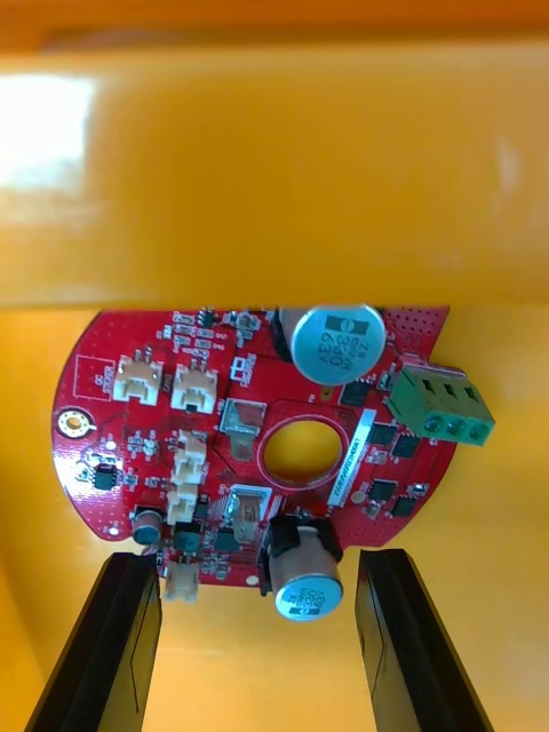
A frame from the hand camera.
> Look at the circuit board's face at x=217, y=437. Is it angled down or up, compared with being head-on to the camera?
down
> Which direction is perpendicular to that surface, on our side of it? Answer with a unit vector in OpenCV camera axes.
(0.14, 0.46, -0.88)
